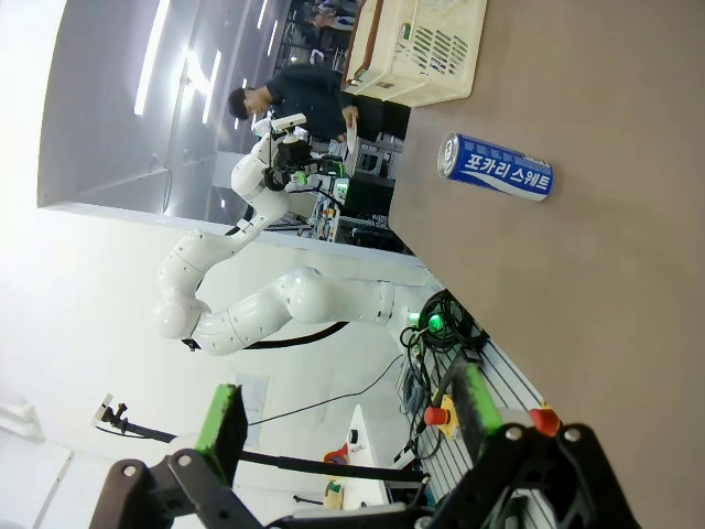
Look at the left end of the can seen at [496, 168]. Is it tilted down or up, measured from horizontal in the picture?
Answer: Up.
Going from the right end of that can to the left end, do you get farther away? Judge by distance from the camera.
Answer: No.
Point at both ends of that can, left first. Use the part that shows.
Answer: [438, 153] and [552, 185]
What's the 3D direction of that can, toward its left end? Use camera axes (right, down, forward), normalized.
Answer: [-0.98, -0.16, -0.14]
